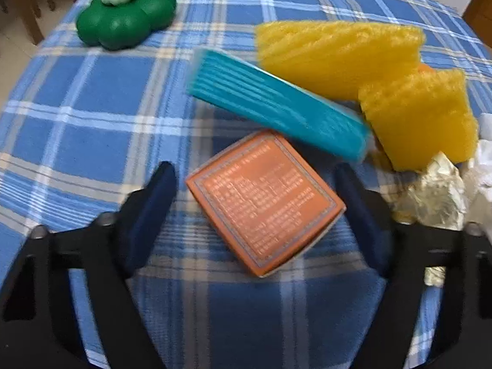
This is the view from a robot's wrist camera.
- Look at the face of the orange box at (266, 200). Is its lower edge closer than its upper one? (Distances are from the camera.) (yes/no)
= Yes
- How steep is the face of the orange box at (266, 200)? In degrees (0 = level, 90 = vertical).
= 3 deg
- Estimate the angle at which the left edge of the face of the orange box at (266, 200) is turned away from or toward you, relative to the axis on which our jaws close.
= 4 deg toward
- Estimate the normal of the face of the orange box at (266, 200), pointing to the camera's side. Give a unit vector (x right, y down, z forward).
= [0.05, -0.30, -0.95]
